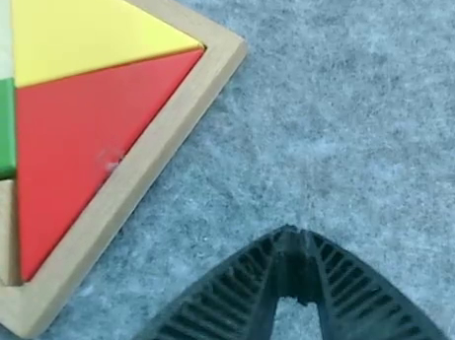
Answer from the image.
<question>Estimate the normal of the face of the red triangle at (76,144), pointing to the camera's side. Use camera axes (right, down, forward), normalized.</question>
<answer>(-0.21, -0.26, -0.94)</answer>
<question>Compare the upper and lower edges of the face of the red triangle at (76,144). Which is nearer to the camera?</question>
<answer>Lower</answer>
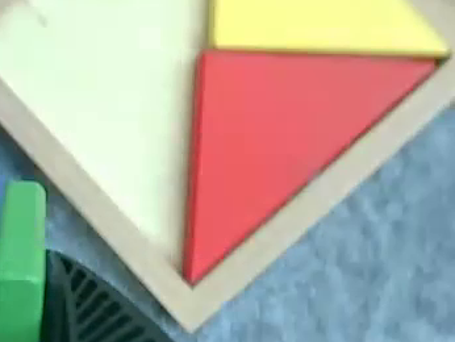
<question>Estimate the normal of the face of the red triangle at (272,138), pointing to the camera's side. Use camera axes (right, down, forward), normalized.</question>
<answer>(0.26, 0.05, -0.96)</answer>
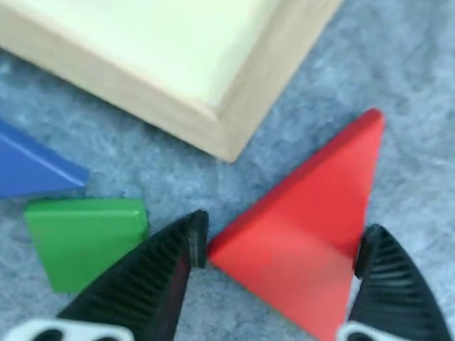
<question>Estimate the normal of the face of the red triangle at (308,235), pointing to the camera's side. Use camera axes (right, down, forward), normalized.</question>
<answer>(0.01, 0.50, -0.87)</answer>
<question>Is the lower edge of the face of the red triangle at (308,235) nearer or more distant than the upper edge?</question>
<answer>More distant</answer>
